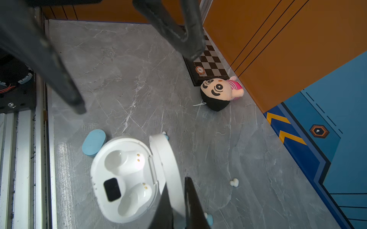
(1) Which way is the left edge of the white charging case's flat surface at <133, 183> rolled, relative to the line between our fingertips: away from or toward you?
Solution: toward me
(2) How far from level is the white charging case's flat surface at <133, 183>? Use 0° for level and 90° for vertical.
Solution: 30°
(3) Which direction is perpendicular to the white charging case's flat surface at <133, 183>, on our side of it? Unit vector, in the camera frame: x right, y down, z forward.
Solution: [0.44, 0.03, -0.90]
